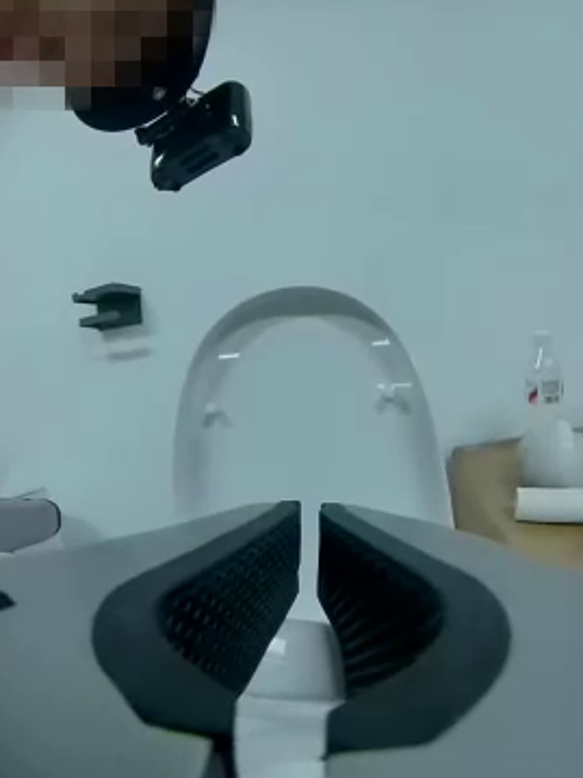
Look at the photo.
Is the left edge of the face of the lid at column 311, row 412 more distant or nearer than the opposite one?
More distant

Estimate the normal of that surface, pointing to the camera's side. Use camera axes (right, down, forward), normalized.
(-0.23, -0.05, -0.97)

